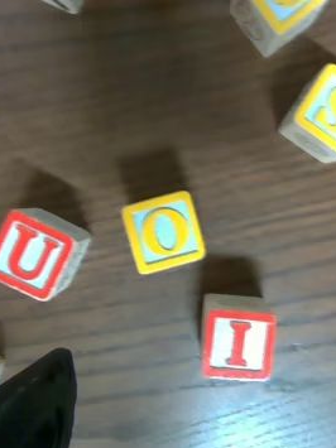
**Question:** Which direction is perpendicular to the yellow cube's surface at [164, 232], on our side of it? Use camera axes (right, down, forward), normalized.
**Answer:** [-0.05, 0.06, -1.00]

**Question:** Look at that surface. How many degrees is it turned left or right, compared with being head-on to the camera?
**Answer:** Left by 3 degrees.

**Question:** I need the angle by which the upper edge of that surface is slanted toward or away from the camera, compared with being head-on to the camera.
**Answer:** Toward the camera by 5 degrees.

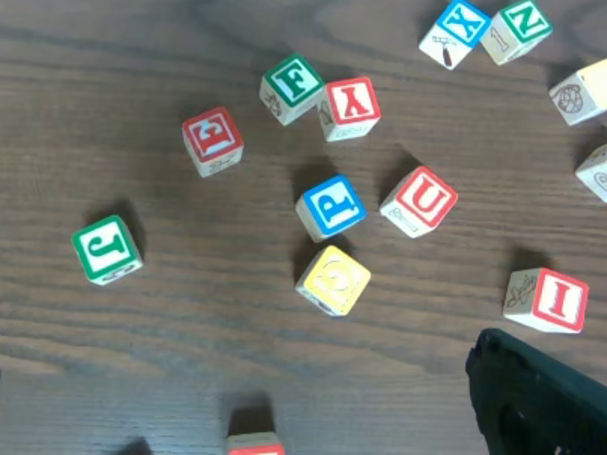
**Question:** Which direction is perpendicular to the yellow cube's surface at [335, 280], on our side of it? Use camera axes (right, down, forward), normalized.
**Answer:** [0.19, -0.17, -0.97]

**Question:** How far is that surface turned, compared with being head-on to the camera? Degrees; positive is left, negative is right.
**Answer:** -15

